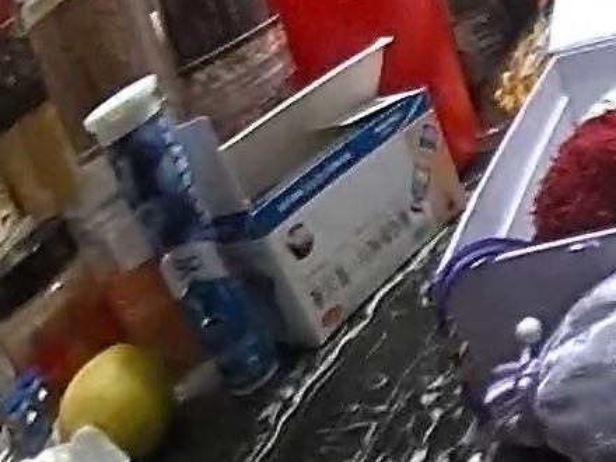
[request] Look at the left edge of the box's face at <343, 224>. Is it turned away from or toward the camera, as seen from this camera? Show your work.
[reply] Normal (right, down, forward): x=0.56, y=-0.05, z=-0.82
Result: toward
